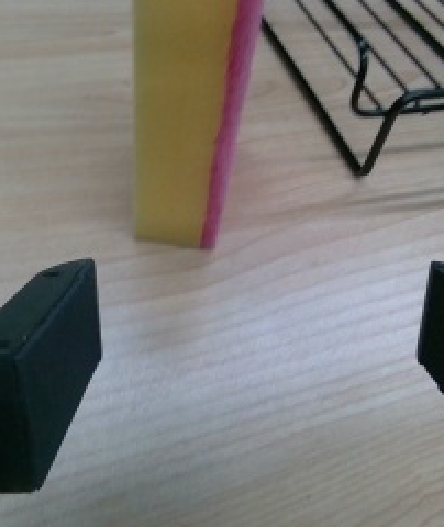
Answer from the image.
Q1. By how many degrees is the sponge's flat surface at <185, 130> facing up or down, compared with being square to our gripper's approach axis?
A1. 33° down.

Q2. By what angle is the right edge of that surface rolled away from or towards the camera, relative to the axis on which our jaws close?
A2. 8° towards.

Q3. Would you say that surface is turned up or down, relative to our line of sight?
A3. Down.

